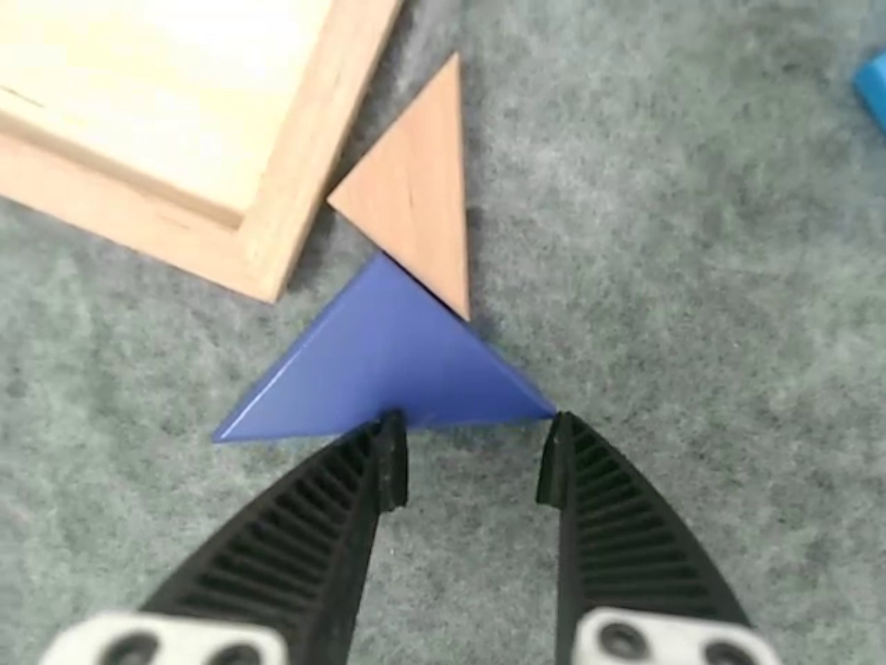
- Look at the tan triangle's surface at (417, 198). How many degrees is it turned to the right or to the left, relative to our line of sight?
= 6 deg right.
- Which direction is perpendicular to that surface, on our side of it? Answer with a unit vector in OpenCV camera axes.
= x=0.15, y=0.15, z=-0.98
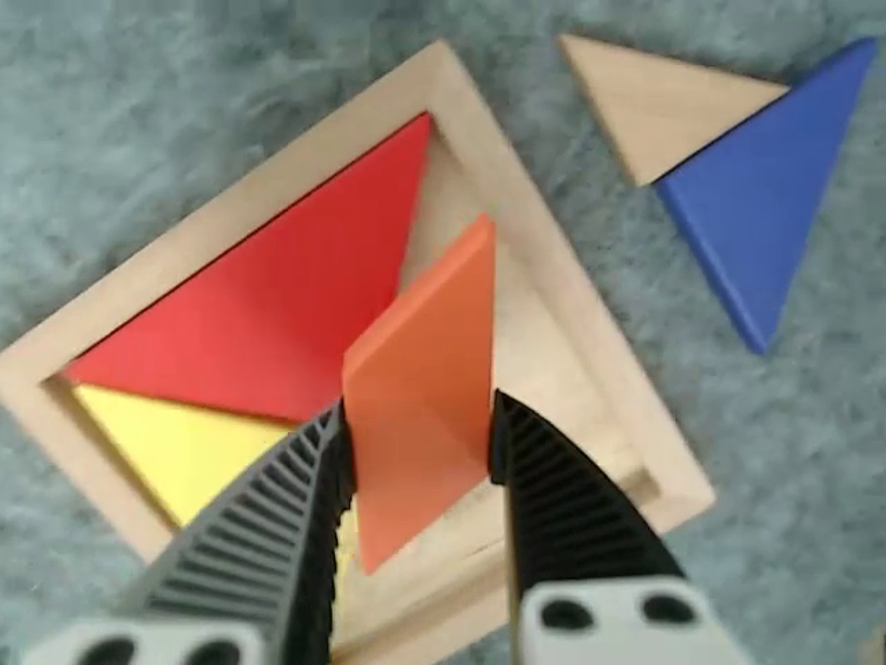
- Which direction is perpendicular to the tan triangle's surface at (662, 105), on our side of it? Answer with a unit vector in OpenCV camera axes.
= x=0.06, y=0.29, z=-0.96
